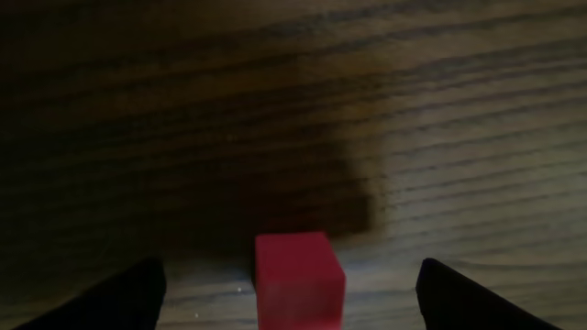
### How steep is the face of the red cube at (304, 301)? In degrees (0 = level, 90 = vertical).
5°.

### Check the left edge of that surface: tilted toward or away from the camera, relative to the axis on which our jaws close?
Toward the camera.

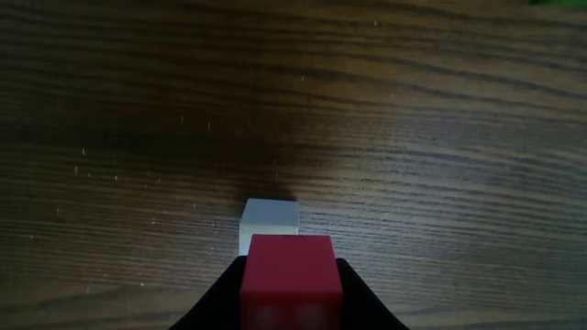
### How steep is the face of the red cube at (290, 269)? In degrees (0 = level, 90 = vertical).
79°.

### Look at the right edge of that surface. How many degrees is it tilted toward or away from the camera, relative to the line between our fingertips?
Away from the camera by 3°.

